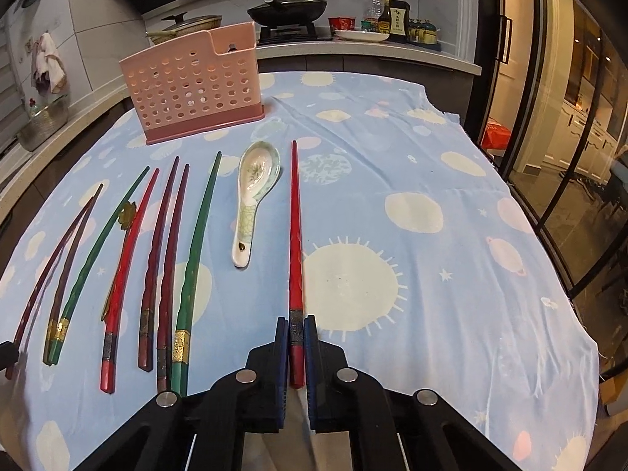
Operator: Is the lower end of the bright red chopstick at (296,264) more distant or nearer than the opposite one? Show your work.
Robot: Ends: lower (297,388); upper (294,140)
Axis, upper to lower (right, down, forward): (0.05, 0.70, -0.71)
Result: nearer
